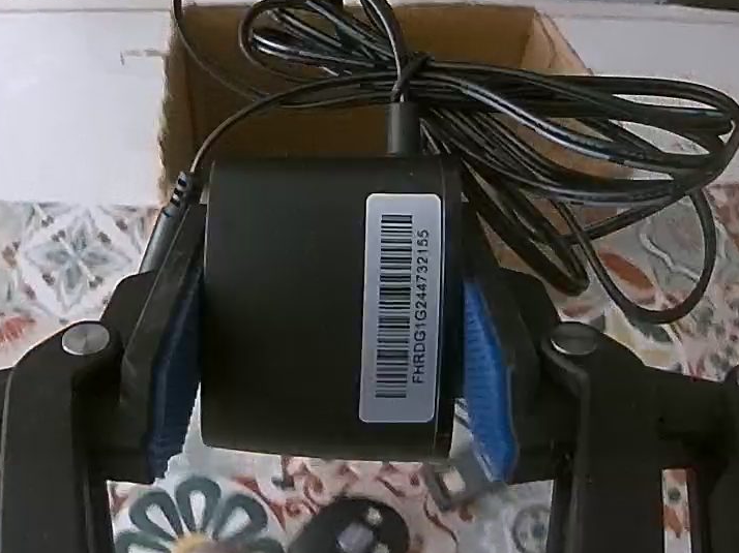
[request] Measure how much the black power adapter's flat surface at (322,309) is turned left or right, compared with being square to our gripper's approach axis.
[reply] Left by 9°.
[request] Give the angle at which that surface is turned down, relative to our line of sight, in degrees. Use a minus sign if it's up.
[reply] 5
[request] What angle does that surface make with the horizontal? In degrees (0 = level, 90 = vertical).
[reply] 37°.
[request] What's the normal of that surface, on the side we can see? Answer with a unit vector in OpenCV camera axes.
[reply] x=-0.06, y=0.03, z=-1.00
